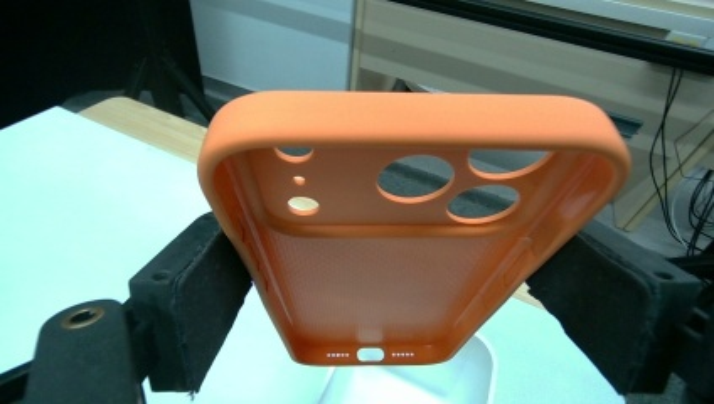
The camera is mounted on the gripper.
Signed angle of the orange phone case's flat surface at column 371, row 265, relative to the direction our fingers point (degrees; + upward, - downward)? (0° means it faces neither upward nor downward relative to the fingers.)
-32
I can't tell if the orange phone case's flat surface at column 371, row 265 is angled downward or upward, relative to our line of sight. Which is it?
Down.
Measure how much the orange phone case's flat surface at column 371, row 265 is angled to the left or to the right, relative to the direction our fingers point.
0°.
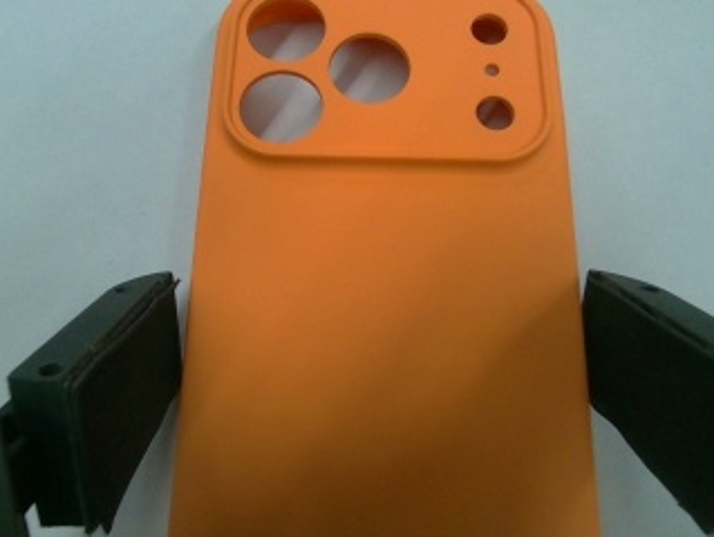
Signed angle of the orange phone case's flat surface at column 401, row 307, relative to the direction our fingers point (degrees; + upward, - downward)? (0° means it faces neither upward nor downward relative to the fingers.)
30
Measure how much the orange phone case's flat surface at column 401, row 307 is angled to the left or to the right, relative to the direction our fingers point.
Left by 2°.
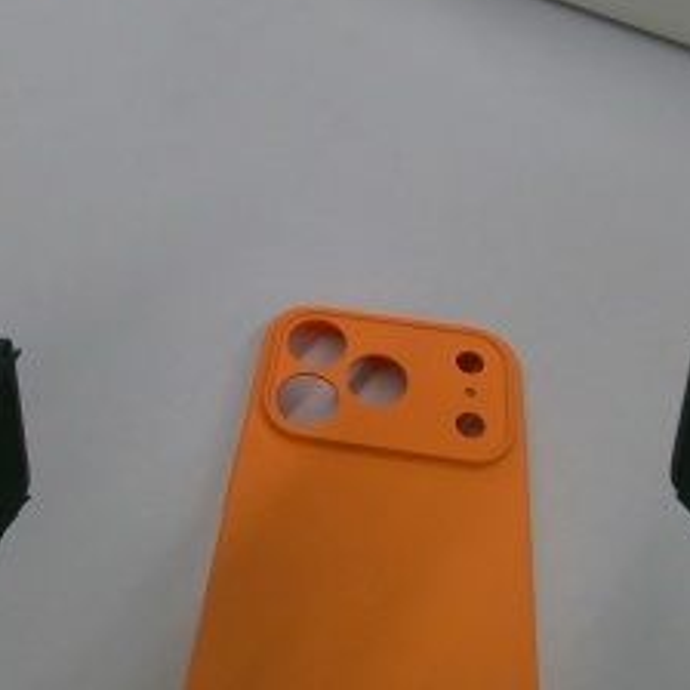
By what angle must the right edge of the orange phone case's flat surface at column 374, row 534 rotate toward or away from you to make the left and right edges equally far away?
Turn it toward me by 8°.
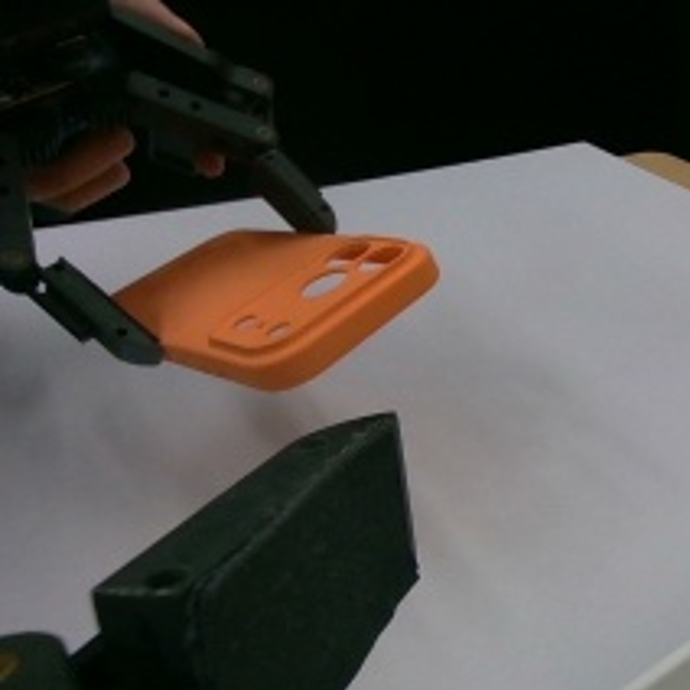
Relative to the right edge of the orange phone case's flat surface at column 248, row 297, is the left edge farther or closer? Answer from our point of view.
Farther.
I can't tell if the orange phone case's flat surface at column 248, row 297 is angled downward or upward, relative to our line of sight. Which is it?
Up.
